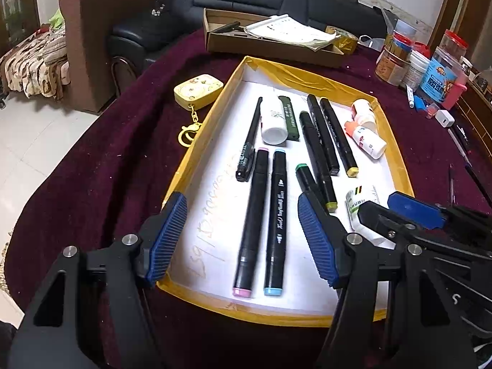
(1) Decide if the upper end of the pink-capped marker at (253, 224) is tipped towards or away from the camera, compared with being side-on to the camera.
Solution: Away from the camera
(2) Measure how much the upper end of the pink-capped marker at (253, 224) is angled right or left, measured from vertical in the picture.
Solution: Right by 9 deg
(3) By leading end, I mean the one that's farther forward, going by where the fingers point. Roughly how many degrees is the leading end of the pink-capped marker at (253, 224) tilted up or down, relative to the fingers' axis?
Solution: Up by 29 deg
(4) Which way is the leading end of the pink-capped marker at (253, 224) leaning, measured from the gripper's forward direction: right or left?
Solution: Right
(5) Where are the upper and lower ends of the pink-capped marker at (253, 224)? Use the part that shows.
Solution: (263, 150) and (241, 296)
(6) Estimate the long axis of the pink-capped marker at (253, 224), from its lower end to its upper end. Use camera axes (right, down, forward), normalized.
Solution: (0.15, -0.82, 0.55)
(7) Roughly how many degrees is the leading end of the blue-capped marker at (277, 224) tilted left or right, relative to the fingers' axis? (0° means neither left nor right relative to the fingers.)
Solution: Right by 9 deg
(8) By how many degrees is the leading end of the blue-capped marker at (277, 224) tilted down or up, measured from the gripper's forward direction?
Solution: Up by 31 deg
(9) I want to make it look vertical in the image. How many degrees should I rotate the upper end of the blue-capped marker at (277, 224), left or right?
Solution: Turn it left by 3 deg
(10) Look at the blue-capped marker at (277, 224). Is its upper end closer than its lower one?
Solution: No
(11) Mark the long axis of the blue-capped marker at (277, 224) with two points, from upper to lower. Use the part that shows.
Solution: (280, 151) and (272, 296)
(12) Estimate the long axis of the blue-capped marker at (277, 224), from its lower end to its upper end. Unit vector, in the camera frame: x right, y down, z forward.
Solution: (0.11, -0.84, 0.53)
